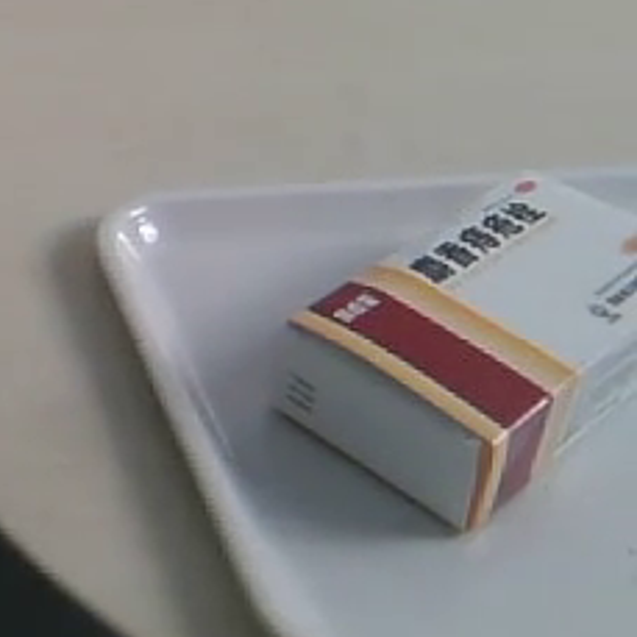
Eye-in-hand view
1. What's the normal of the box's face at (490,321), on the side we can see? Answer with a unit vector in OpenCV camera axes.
(0.20, -0.76, -0.62)
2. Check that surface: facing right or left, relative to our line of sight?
right
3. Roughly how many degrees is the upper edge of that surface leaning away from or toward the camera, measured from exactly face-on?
52° away from the camera
